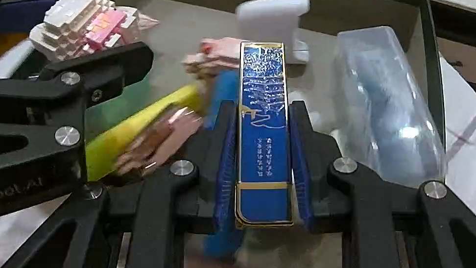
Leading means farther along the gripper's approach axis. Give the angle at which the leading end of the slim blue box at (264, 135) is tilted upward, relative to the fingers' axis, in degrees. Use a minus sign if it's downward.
35
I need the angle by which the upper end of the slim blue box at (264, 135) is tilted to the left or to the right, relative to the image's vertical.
0°.
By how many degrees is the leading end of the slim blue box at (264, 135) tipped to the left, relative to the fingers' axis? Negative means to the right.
-1
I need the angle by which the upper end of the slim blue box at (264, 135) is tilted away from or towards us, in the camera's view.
23° away.
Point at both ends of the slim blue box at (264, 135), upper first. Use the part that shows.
(264, 42) and (263, 226)
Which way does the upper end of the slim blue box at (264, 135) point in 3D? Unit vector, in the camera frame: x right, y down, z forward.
(0.05, -0.93, 0.36)
